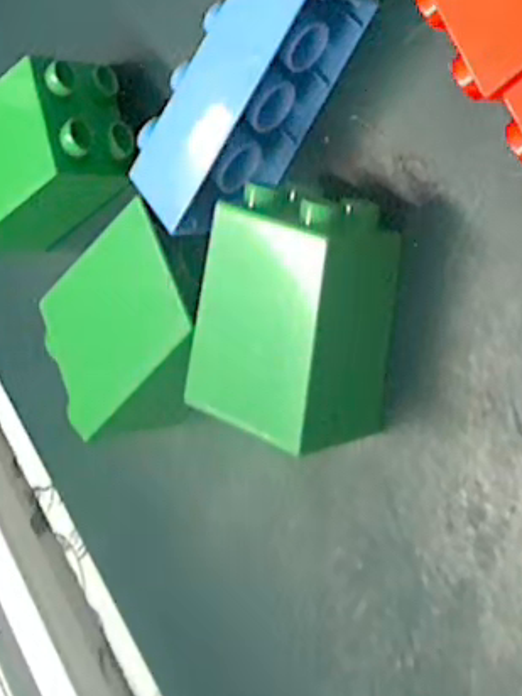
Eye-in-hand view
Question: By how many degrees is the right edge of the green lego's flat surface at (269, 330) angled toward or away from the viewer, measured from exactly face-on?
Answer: 35 deg toward

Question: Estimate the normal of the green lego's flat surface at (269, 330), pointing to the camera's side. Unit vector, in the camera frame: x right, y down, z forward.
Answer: x=-0.58, y=0.10, z=-0.81

